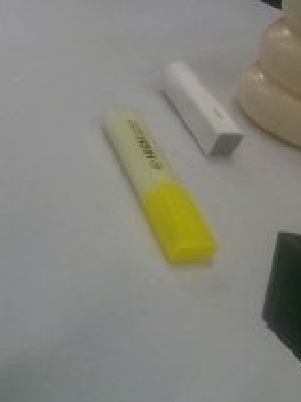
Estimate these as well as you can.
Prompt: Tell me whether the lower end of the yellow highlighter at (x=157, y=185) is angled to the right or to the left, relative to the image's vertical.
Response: To the right

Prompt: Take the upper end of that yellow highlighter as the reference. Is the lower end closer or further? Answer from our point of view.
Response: Closer

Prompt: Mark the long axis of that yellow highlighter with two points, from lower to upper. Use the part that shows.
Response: (x=199, y=263) and (x=114, y=107)

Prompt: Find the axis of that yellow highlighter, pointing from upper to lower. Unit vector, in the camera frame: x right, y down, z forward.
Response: [0.35, 0.70, -0.63]

